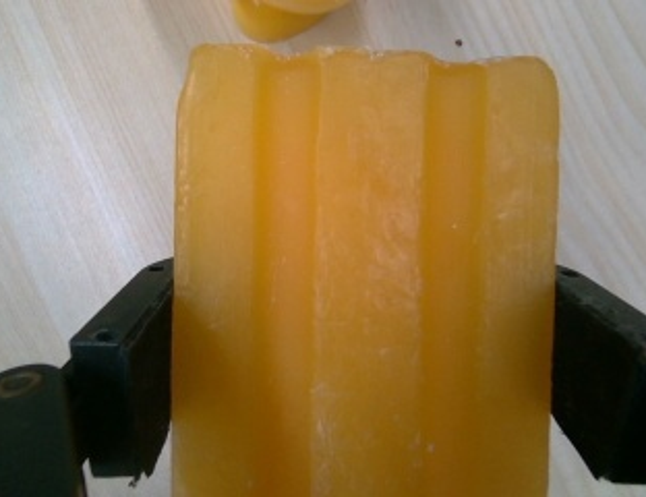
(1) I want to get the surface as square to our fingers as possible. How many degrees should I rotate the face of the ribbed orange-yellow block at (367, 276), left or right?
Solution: 0 degrees
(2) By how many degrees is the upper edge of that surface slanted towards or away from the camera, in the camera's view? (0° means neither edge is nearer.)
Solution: 4 degrees towards the camera
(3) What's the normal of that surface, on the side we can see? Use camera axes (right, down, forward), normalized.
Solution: [0.03, 0.01, -1.00]
